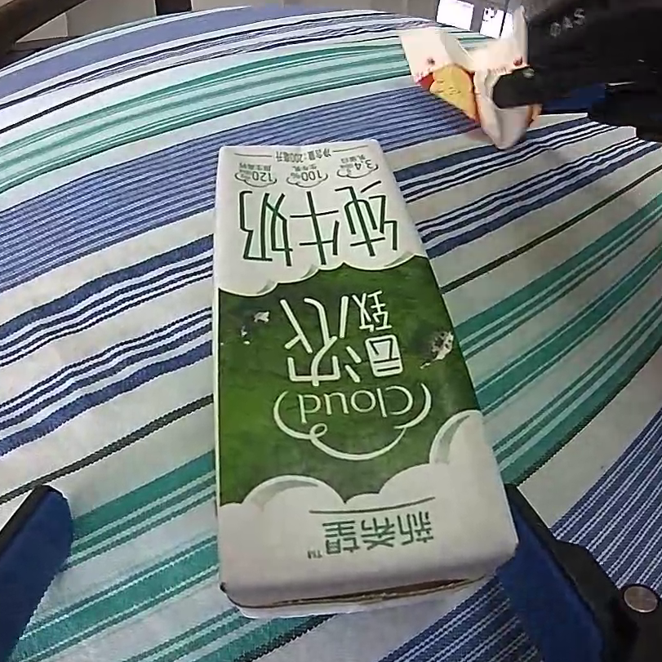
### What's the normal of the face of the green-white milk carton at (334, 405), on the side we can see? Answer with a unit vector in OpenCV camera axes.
(0.05, -0.60, -0.80)

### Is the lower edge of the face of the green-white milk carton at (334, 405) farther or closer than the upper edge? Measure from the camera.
Closer

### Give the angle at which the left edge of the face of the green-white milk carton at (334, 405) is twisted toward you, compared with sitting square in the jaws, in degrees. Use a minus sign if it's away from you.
-3

